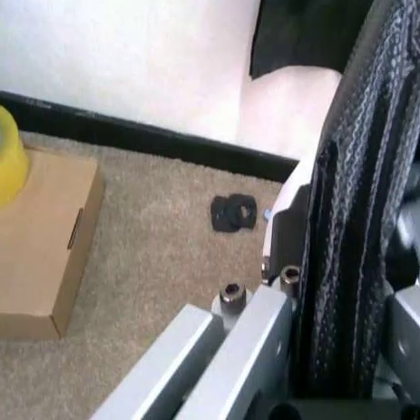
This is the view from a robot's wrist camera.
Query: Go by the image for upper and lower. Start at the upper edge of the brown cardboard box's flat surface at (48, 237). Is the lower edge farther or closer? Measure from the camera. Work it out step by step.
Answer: Normal (right, down, forward): (0.16, -0.57, -0.80)
Result: closer
